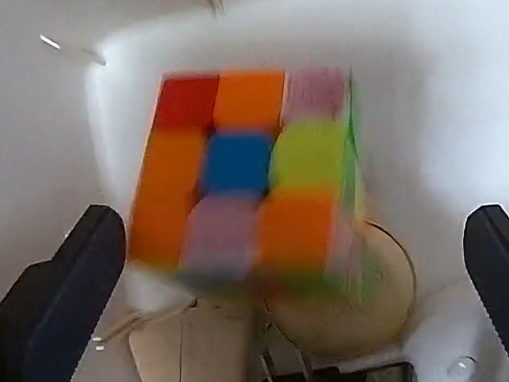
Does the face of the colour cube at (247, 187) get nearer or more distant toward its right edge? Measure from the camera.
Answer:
Nearer
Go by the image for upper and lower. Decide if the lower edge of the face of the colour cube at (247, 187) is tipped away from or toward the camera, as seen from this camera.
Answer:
Toward
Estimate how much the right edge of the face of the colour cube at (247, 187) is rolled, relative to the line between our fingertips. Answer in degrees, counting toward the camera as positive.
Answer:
14
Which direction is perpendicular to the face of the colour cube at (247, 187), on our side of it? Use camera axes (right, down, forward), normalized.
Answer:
[-0.29, -0.24, -0.93]
